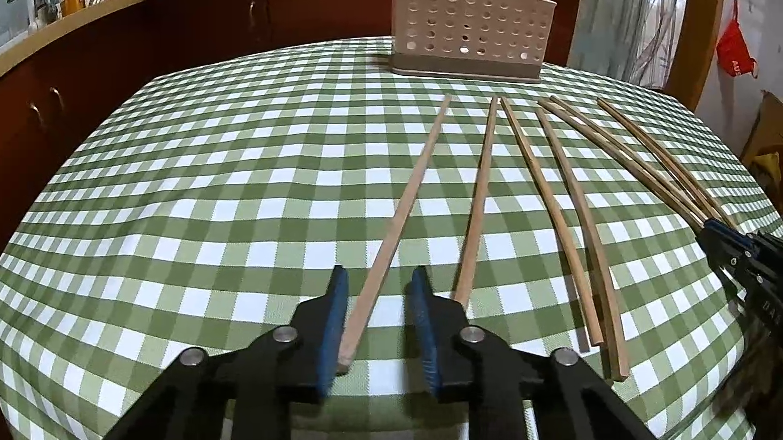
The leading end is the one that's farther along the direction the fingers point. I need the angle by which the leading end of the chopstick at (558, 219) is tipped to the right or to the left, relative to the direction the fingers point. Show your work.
Ends: upper (499, 100); lower (598, 345)
Axis, lower to upper (right, down, forward): x=0.07, y=-0.70, z=0.71
Fingers: x=-0.05, y=-0.33, z=0.94
Result: 7° to the right
